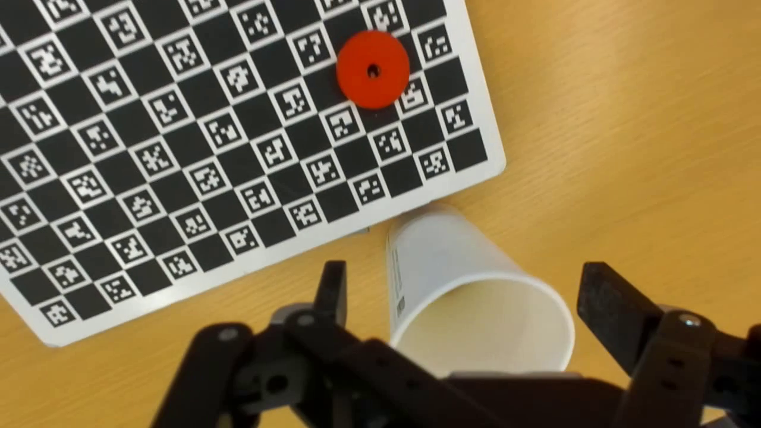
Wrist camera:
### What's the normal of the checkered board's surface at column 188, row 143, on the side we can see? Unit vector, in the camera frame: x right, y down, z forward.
[0.10, 0.35, -0.93]

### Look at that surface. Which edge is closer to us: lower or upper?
Upper.

